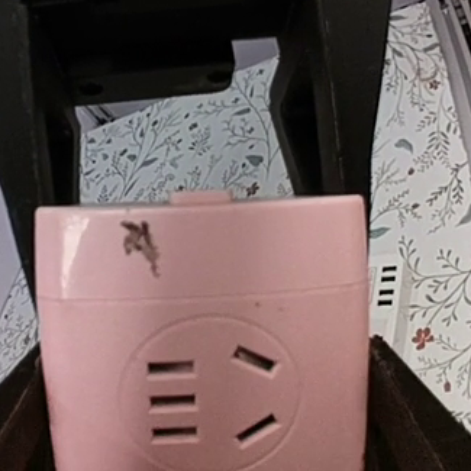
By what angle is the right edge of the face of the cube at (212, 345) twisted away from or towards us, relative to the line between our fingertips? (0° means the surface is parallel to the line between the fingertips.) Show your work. Normal (right, down, forward): [0.11, 0.05, -0.99]
Line between the fingertips: [1.00, 0.00, 0.05]
Result: away by 3°
